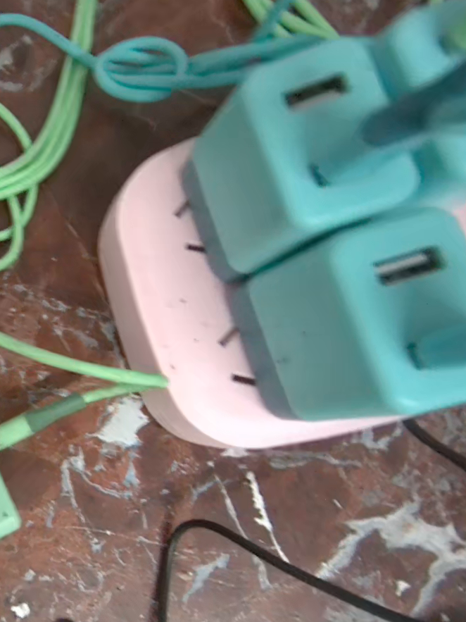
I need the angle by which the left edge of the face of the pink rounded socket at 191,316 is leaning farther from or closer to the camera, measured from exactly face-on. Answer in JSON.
{"direction": "closer", "degrees": 19}
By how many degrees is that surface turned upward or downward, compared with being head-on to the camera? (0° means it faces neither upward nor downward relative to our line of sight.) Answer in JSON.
{"direction": "up", "degrees": 12}
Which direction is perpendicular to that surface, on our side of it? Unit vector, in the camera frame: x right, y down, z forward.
[0.37, -0.20, -0.91]
